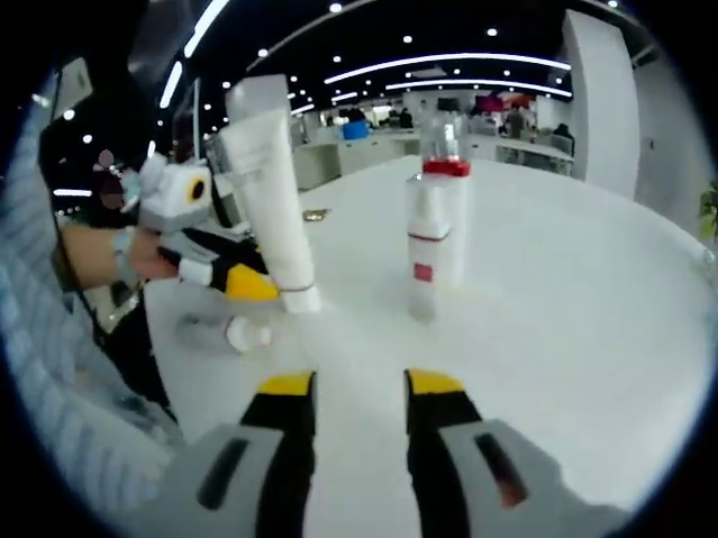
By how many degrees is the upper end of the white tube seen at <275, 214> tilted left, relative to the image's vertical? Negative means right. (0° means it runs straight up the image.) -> 15
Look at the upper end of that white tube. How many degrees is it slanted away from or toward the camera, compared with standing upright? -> 0°
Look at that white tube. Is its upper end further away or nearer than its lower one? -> Nearer
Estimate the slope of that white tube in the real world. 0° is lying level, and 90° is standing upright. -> 89°
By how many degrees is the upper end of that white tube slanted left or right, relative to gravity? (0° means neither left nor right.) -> 1° right
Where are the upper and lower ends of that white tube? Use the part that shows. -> <252, 114> and <307, 313>
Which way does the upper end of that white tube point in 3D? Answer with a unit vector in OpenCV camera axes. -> [-0.12, -0.82, -0.56]
